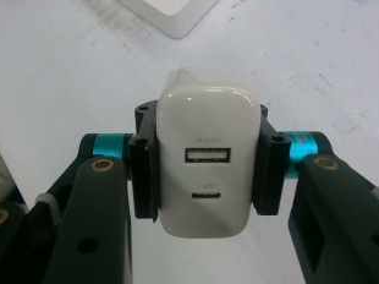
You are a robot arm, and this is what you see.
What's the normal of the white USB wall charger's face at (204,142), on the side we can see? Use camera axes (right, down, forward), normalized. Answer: x=-0.01, y=0.40, z=-0.92
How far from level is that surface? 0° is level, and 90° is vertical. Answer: 39°
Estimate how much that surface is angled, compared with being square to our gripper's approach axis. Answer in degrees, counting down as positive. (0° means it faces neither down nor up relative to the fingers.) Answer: 5
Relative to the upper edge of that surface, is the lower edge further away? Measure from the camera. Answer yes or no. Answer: yes
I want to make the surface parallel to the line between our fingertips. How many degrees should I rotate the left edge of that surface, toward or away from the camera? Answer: turn it toward the camera by 3°
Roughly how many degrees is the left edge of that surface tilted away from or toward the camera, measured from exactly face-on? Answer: toward by 3°
